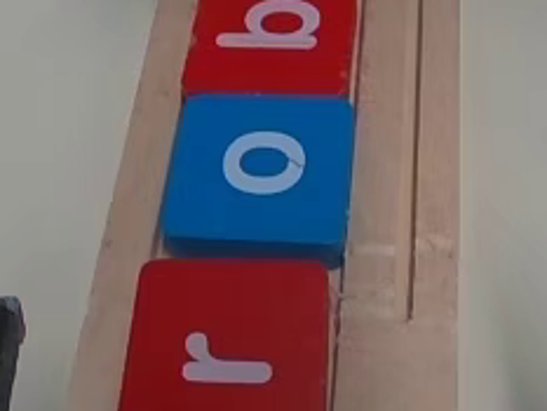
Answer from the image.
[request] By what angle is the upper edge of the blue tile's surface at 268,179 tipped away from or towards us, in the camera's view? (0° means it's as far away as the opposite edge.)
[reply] away by 37 degrees
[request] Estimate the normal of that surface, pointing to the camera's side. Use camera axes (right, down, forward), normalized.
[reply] x=-0.08, y=-0.58, z=-0.81
